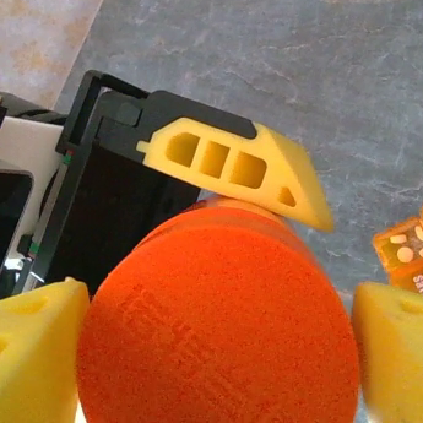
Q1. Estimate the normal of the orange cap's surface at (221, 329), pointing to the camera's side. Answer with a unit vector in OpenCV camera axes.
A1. [-0.06, 0.10, -0.99]

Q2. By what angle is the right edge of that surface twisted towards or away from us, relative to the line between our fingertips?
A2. Towards by 2°.

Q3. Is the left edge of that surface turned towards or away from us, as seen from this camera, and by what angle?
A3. Away by 2°.

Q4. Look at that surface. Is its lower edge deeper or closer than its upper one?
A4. Deeper.

